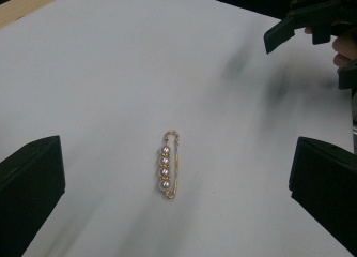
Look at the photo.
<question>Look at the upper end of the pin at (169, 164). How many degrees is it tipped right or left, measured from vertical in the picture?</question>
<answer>4° right</answer>
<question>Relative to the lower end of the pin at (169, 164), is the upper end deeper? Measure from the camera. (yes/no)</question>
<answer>yes</answer>
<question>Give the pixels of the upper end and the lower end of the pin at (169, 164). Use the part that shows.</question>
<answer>(171, 131) and (167, 198)</answer>
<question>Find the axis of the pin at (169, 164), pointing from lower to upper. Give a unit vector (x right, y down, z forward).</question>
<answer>[0.03, -0.78, 0.62]</answer>
